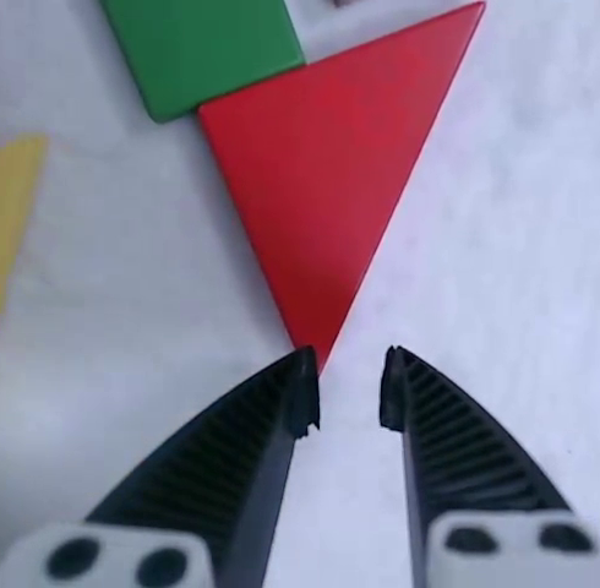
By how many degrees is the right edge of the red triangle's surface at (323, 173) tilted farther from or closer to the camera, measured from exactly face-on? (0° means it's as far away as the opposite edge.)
Farther by 4°.
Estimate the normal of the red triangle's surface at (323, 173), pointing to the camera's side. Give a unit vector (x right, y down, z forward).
[0.03, 0.18, -0.98]
